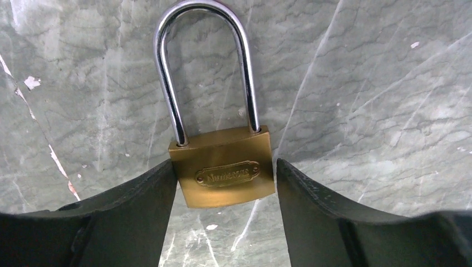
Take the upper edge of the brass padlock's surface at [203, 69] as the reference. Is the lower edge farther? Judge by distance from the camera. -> yes
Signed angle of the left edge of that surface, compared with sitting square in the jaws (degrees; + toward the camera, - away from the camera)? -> 4
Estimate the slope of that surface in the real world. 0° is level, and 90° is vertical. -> 0°
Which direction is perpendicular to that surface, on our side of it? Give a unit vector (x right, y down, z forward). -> x=0.06, y=0.46, z=-0.88
